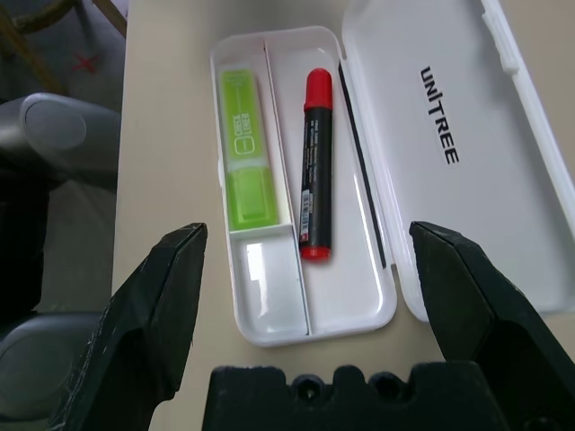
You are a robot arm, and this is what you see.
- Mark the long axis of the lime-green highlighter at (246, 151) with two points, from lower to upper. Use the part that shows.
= (254, 228) and (236, 68)
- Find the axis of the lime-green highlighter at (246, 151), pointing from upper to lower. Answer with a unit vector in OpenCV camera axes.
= [0.14, 0.95, -0.27]
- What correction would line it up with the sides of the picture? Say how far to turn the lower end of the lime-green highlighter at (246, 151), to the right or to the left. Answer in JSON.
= {"turn": "left", "degrees": 7}
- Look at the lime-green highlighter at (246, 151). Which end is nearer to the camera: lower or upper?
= the lower end
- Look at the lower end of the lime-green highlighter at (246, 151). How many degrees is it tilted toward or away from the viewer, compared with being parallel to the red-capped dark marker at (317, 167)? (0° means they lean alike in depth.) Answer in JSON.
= {"direction": "toward", "degrees": 1}
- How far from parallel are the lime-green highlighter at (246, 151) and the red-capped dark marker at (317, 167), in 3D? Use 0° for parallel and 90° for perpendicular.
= 10°
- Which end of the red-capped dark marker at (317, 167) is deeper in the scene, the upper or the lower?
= the upper end
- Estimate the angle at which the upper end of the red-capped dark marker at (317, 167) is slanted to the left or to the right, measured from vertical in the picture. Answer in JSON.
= {"direction": "right", "degrees": 1}
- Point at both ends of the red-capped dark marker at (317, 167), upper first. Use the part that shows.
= (319, 68) and (315, 260)
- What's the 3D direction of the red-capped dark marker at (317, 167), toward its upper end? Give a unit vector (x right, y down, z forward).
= [0.04, -0.96, 0.28]
